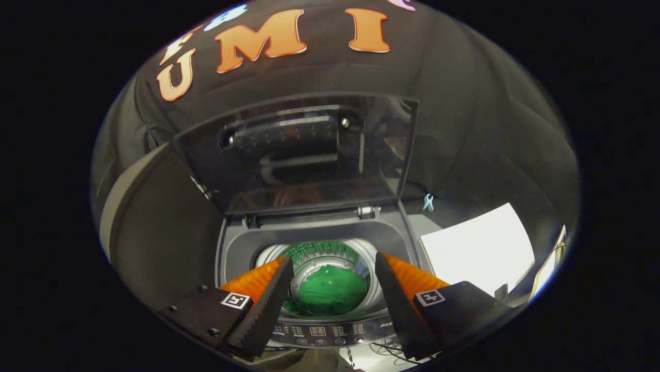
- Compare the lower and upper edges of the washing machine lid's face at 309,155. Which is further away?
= lower
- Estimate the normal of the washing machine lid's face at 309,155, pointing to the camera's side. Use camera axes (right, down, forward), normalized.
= x=0.11, y=0.64, z=-0.76
